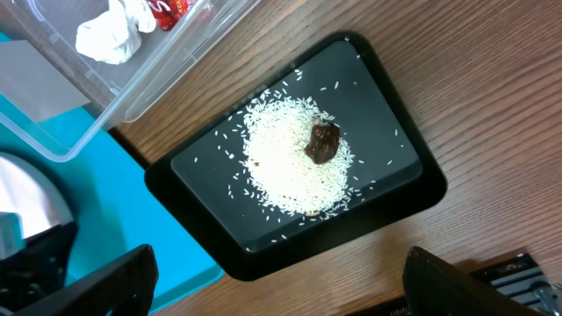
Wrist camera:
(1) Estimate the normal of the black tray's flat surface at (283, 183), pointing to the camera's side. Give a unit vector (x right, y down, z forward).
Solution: [-0.15, 0.43, -0.89]
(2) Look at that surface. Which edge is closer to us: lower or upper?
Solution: Upper
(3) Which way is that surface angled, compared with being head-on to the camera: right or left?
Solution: Left
